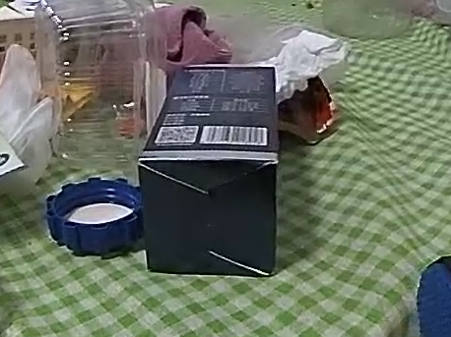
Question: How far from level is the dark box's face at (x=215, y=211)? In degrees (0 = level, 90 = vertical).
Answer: 88 degrees.

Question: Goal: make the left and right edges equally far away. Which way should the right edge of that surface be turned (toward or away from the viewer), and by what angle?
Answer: Turn it away from the viewer by 5 degrees.

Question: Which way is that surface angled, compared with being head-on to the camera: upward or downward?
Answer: Downward.

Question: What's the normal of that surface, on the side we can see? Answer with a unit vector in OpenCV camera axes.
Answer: [-0.06, 0.44, -0.89]

